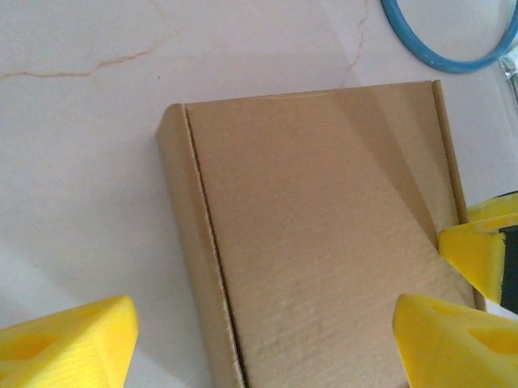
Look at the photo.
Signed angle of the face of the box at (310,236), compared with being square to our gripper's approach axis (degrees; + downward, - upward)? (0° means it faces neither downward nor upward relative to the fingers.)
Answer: -28
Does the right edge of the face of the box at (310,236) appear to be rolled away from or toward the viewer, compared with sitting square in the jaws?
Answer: Away.
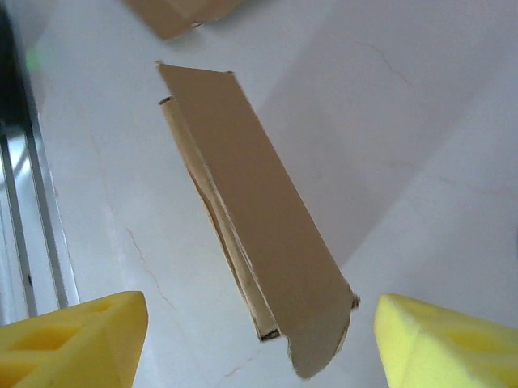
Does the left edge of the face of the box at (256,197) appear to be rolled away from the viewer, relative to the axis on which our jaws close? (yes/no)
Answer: No.
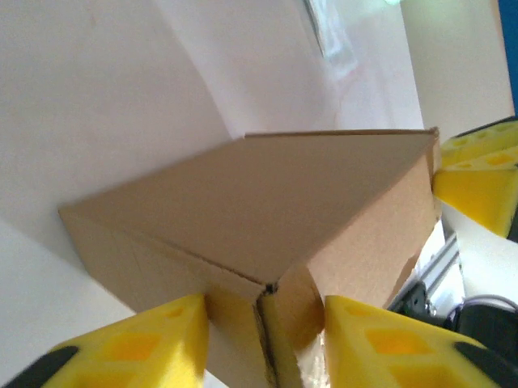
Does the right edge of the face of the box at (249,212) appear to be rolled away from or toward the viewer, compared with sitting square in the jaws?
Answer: Toward.
